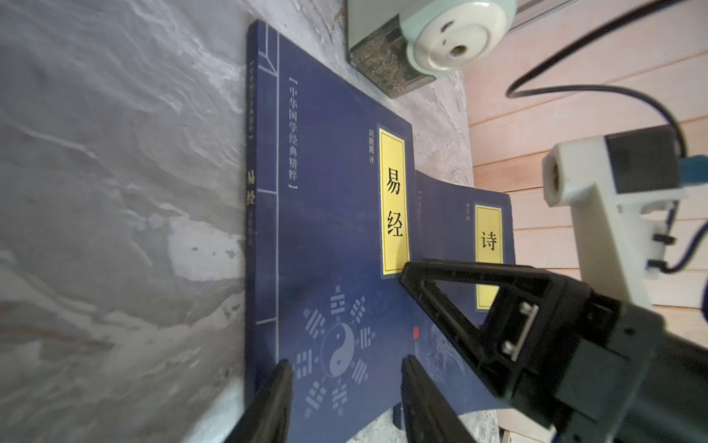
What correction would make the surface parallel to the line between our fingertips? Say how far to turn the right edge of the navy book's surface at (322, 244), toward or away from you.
turn it 44 deg toward me
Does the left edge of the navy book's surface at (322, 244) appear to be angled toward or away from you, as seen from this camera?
toward
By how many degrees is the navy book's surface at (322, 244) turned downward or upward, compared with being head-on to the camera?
2 deg up
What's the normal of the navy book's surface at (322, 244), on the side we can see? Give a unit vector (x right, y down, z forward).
x=0.72, y=-0.09, z=-0.69
